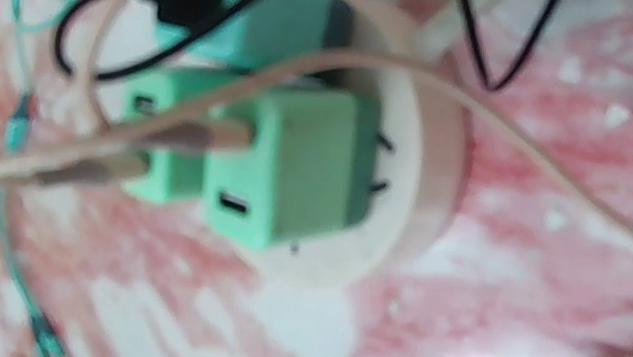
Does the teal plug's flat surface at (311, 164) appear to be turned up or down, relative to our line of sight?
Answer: down
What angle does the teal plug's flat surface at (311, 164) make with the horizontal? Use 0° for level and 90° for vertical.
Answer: 89°
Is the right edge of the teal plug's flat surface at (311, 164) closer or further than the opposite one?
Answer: further
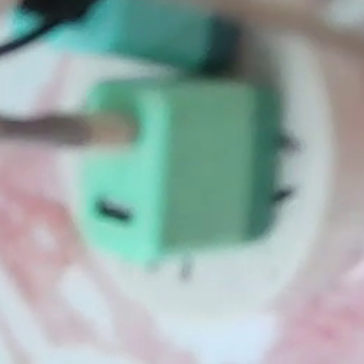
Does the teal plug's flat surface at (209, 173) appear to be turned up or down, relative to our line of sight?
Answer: down
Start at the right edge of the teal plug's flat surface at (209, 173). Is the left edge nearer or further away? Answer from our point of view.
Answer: nearer
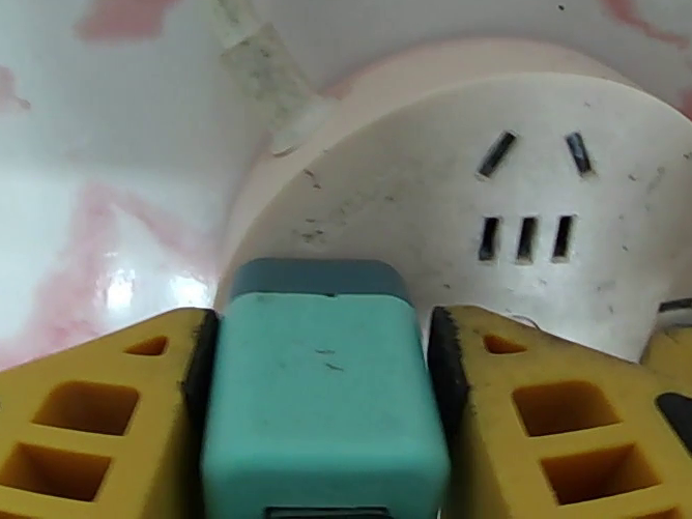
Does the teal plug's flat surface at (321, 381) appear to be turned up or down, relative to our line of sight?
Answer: up
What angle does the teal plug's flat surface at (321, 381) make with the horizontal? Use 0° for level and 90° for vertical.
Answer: 89°
